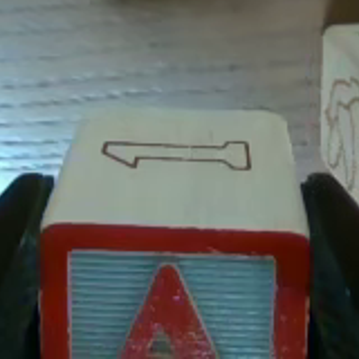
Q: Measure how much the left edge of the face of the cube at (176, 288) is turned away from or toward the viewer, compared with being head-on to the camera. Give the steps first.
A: Normal (right, down, forward): x=-0.01, y=0.45, z=-0.89
Result: away from the viewer by 1 degree
